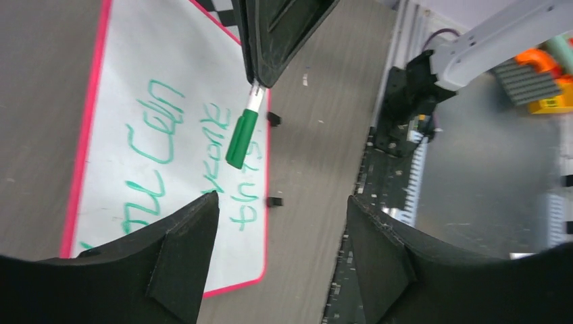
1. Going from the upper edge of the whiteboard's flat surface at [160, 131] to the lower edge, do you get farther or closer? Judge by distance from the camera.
closer
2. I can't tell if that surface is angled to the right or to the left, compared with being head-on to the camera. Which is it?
to the right
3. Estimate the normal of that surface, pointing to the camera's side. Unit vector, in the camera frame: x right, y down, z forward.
x=0.88, y=-0.10, z=-0.46
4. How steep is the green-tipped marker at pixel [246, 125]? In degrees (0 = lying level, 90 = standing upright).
16 degrees
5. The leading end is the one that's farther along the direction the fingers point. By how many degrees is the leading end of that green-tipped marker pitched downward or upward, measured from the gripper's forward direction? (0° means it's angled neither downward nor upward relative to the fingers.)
37 degrees upward
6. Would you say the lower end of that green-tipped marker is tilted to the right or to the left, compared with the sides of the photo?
to the left
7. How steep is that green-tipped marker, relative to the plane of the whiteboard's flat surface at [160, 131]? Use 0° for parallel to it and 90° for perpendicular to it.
20 degrees
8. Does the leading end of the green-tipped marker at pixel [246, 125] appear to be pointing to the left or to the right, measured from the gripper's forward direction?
to the right
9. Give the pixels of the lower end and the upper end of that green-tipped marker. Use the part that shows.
[232, 166] and [260, 83]
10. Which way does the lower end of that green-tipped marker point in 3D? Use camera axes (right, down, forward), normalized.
x=-0.32, y=0.95, z=-0.05
